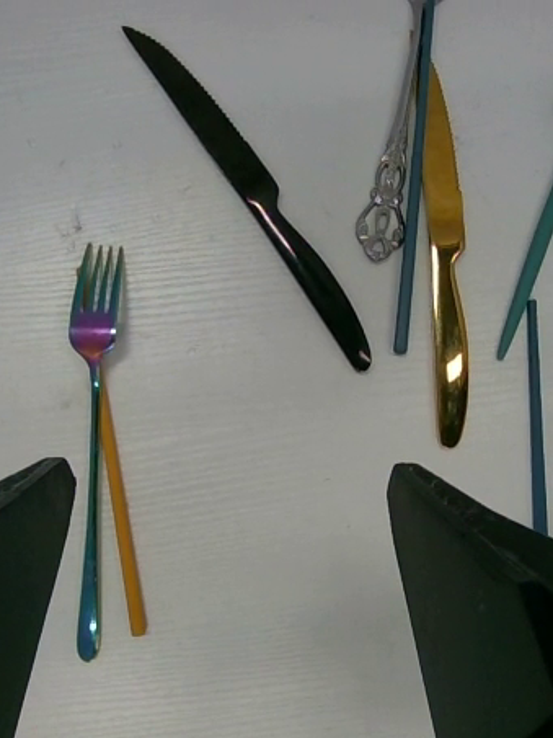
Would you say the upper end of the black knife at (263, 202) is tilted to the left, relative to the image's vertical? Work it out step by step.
Ends: upper (134, 18); lower (374, 364)
Result: yes
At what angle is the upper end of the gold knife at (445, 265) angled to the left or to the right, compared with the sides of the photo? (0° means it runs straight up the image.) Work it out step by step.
Ends: upper (435, 67); lower (454, 446)
Result: 3° left
